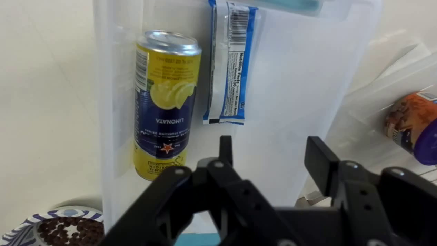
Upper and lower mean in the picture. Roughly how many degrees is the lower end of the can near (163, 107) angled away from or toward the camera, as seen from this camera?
away by 24 degrees
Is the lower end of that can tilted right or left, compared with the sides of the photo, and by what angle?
left by 7 degrees
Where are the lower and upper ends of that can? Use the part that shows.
(154, 180) and (172, 32)
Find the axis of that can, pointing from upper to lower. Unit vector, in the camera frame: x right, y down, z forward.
[-0.20, 0.89, 0.40]
